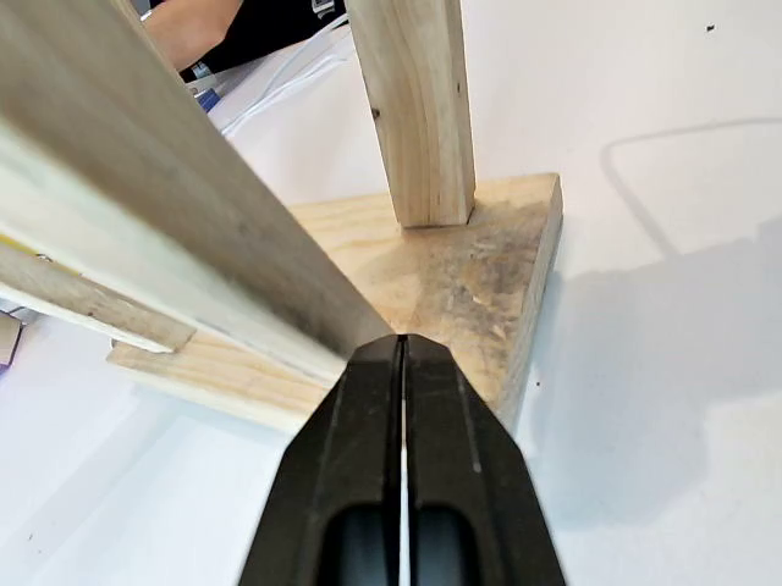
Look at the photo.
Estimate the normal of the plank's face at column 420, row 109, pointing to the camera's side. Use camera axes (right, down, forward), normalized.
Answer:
x=-0.30, y=0.57, z=-0.76
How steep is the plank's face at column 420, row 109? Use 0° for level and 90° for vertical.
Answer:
75°.
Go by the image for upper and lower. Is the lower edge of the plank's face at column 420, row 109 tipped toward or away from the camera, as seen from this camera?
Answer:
Away from the camera.
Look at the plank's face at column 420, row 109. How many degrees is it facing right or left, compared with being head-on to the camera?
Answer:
Left by 14°.
